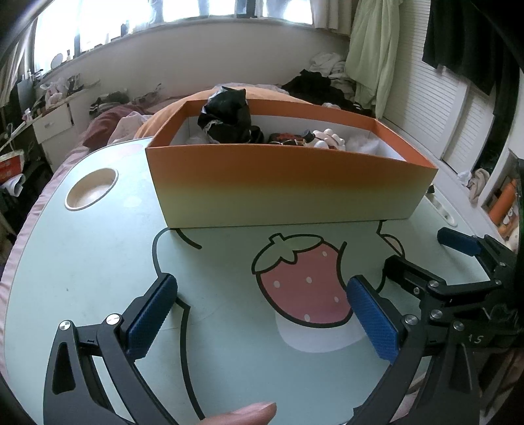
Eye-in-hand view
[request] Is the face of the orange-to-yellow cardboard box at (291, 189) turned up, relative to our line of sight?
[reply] no
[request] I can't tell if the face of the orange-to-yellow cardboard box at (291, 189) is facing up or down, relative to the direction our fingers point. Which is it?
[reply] down
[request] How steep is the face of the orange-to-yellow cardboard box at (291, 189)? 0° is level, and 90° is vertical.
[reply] 90°
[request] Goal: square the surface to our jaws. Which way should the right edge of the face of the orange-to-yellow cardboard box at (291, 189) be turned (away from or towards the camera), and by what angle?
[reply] turn it 7° towards the camera
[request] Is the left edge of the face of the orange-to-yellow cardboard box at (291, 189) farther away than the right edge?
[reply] no
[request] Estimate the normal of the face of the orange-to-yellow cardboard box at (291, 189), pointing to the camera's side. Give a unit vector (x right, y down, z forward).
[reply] [0.13, 0.71, -0.69]
